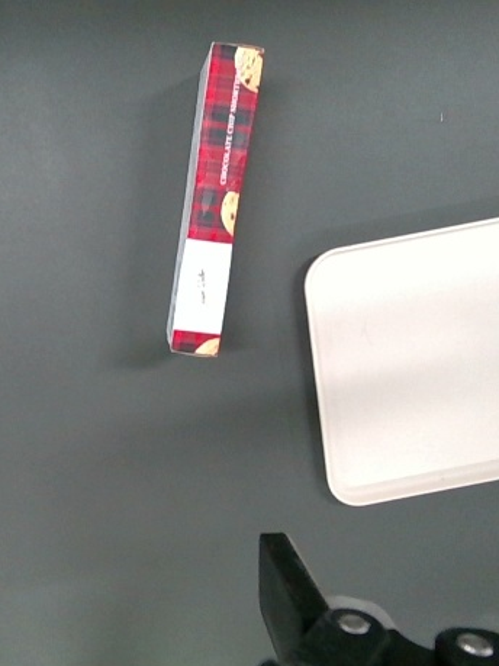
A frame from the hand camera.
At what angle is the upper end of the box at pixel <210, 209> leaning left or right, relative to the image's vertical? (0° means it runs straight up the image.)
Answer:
8 degrees right.
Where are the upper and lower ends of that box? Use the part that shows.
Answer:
<233, 44> and <190, 354>
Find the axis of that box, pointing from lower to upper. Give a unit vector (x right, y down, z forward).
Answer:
(0.15, -0.98, -0.16)
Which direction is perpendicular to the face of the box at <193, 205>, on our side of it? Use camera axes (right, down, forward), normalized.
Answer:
(0.22, 0.19, -0.96)
